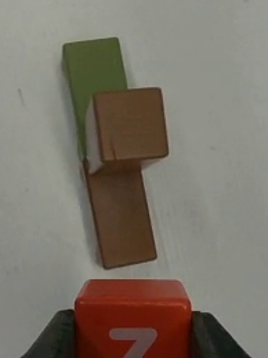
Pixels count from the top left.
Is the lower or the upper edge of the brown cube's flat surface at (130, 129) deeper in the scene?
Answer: Upper
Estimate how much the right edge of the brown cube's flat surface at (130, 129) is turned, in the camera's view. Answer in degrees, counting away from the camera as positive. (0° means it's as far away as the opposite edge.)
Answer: 10
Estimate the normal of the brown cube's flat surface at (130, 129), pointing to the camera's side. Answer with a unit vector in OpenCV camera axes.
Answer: [0.17, -0.08, -0.98]
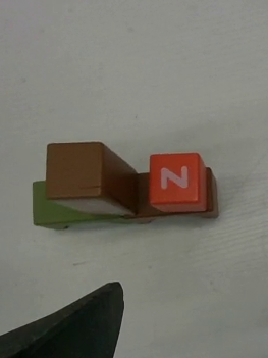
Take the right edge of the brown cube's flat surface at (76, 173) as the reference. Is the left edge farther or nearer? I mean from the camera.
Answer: Farther
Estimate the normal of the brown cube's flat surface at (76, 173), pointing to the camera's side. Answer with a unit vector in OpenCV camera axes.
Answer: [-0.29, -0.22, -0.93]
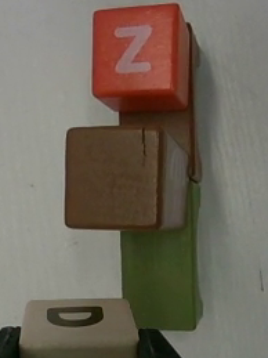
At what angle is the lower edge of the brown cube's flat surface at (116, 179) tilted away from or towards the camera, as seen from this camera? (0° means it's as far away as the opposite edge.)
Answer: Towards by 6 degrees
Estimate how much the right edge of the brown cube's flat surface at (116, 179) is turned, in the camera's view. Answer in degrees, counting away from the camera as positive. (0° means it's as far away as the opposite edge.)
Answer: -13
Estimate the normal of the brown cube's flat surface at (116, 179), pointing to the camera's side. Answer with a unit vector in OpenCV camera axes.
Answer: [-0.19, -0.11, -0.98]
